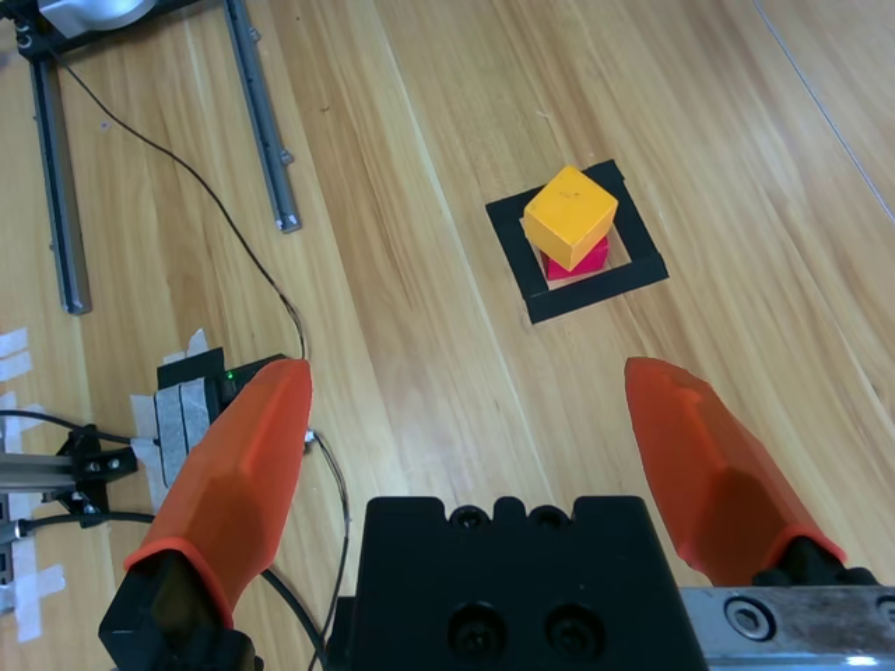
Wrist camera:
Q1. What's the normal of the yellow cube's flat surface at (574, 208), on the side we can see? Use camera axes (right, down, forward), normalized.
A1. x=-0.13, y=-0.25, z=-0.96

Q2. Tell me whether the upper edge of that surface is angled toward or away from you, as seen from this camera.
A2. away

